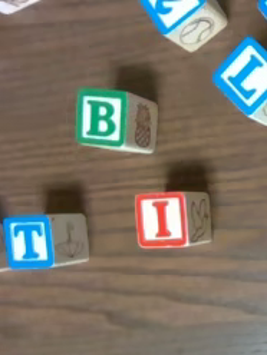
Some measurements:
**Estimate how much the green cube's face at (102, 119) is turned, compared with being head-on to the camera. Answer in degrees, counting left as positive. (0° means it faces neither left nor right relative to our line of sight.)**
36

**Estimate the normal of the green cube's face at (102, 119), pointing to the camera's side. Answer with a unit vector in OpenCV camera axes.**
(-0.55, -0.03, -0.84)

